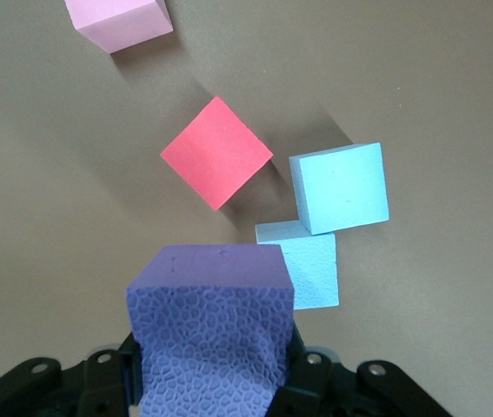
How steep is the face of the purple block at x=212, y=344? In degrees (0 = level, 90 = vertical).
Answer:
1°
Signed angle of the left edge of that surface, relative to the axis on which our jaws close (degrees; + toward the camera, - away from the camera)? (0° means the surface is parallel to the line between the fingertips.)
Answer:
-1
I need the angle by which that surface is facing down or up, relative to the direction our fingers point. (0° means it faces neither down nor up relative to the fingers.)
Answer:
Down by 4°
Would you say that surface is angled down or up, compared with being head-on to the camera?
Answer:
Down
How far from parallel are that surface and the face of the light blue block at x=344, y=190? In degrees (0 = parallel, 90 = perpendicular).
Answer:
1°
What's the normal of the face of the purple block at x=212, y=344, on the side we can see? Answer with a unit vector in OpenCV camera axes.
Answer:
x=0.00, y=0.15, z=-0.99
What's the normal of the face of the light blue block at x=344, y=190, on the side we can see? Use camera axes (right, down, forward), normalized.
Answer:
x=0.00, y=0.16, z=-0.99
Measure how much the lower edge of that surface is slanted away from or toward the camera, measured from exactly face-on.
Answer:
Away by 7°
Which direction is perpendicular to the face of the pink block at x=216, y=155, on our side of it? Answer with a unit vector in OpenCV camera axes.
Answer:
x=0.02, y=0.17, z=-0.99
